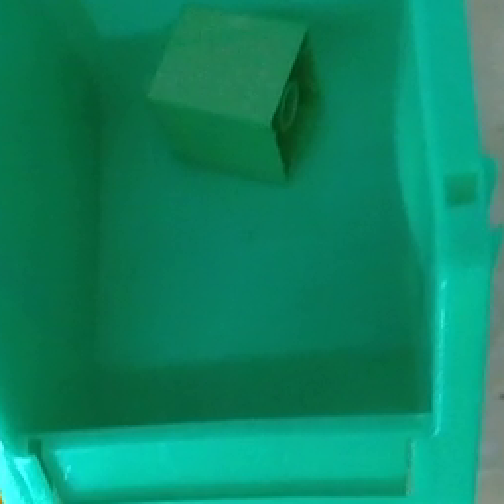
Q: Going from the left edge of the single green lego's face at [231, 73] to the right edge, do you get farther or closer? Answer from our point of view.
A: closer
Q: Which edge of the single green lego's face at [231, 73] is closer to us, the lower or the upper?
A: the lower edge
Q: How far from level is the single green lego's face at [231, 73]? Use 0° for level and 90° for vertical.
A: 1°
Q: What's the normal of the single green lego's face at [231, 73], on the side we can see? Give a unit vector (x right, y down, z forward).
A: x=-0.19, y=-0.41, z=-0.89
